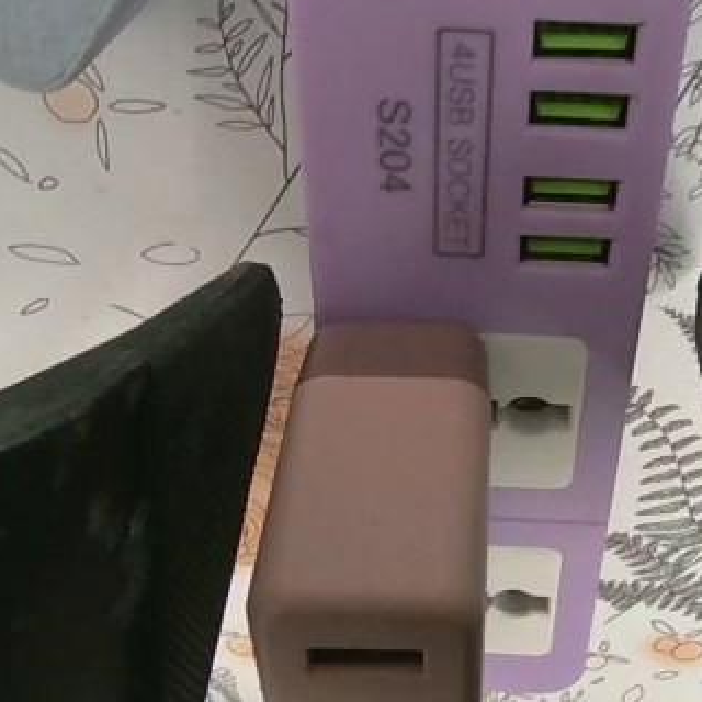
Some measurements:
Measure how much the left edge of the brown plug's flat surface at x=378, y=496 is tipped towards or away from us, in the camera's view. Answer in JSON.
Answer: {"direction": "away", "degrees": 2}
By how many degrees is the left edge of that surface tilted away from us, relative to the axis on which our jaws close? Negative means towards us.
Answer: -3
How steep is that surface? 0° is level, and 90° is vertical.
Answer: 82°
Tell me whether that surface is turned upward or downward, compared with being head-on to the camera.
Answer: Up
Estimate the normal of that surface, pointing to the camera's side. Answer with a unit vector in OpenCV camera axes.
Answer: [-0.05, -0.64, -0.76]
